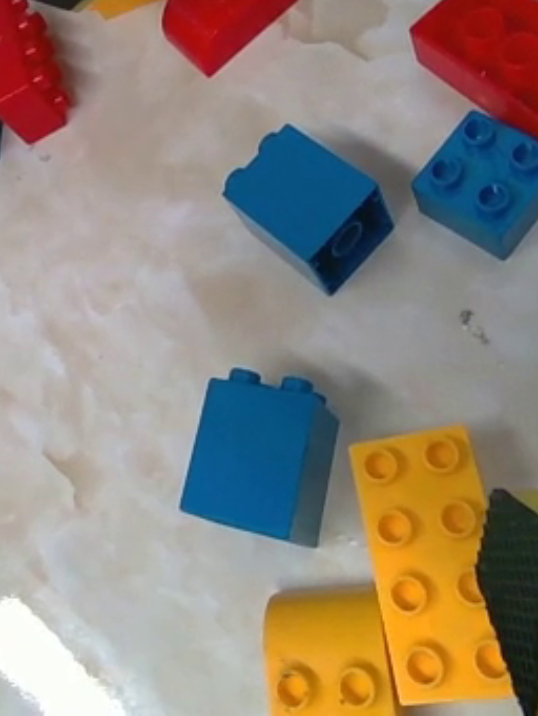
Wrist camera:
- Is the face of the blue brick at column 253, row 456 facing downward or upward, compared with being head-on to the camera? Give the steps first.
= Normal (right, down, forward): x=-0.28, y=-0.27, z=-0.92
Result: up
